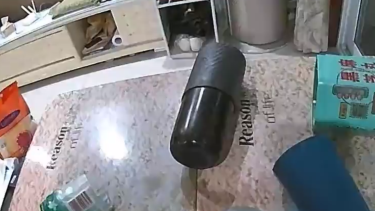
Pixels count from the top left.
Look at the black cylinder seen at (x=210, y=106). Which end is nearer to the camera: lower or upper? the lower end
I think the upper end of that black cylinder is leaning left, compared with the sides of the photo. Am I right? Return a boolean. false
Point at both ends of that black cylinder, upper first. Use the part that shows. (x=226, y=45) and (x=195, y=169)
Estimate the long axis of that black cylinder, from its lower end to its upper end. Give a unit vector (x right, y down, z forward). [0.23, -0.82, 0.52]
